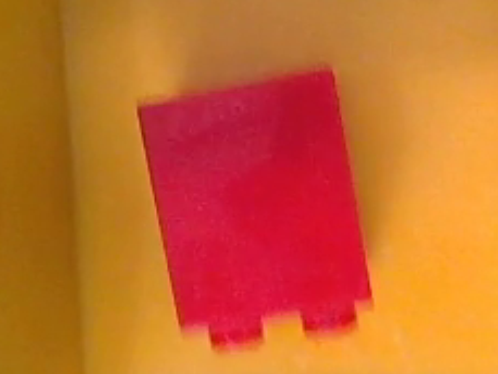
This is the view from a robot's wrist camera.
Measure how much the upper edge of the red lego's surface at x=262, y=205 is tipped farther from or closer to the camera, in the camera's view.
6° closer
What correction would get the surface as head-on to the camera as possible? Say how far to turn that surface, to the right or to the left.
turn it 5° right
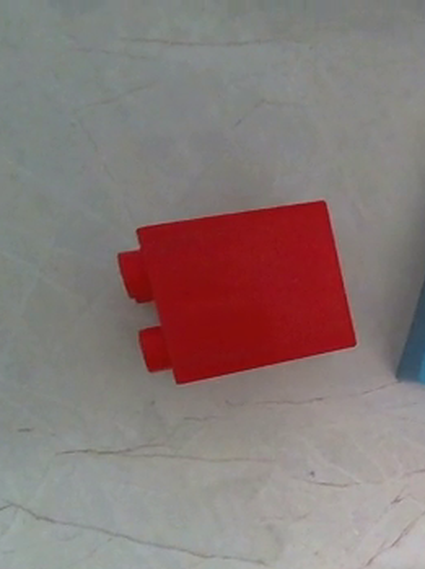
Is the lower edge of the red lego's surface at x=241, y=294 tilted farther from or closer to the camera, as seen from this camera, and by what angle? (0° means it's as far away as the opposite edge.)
4° closer
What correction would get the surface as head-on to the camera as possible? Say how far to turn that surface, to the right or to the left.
turn it 3° left
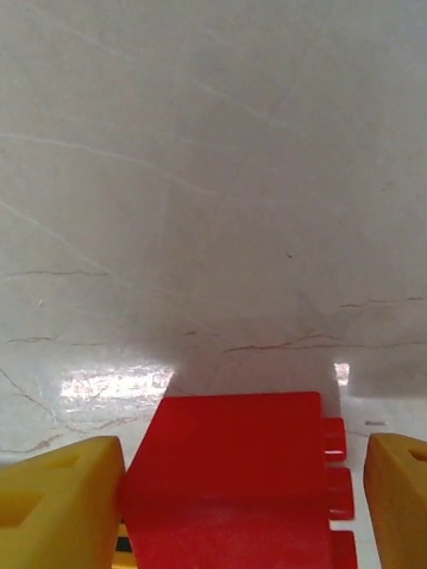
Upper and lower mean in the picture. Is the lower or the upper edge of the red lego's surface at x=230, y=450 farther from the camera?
upper
